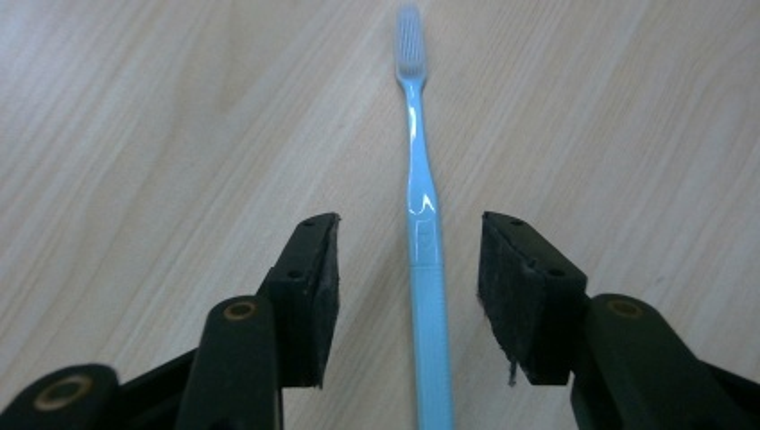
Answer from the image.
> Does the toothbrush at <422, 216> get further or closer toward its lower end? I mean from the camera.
closer
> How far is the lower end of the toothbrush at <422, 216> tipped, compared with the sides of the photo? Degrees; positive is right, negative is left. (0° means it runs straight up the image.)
4
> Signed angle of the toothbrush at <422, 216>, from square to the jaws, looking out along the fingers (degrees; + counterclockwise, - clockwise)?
3
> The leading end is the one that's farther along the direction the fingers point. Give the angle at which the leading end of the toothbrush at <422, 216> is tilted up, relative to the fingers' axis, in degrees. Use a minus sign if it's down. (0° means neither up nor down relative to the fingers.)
64
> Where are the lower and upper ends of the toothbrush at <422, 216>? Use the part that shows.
<437, 429> and <407, 6>
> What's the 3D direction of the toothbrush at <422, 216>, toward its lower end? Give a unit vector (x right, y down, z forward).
(0.05, 0.99, -0.14)
